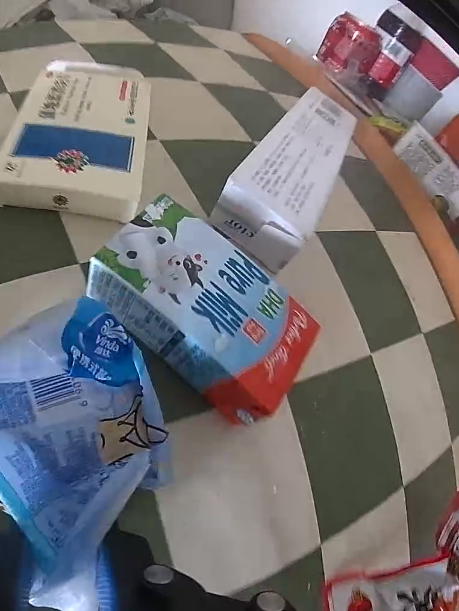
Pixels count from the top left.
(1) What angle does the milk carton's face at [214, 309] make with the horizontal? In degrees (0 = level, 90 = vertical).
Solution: 2°
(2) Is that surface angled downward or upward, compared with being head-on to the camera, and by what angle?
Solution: upward by 25°
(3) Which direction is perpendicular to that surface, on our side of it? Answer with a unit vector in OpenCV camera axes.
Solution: x=0.40, y=-0.40, z=-0.82
